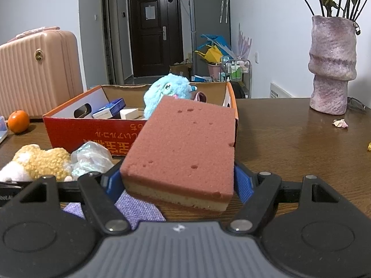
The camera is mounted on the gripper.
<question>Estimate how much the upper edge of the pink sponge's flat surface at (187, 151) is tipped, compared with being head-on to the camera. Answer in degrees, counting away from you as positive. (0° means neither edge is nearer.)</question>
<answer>45</answer>
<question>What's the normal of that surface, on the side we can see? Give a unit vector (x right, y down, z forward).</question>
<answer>[0.11, -0.74, -0.66]</answer>
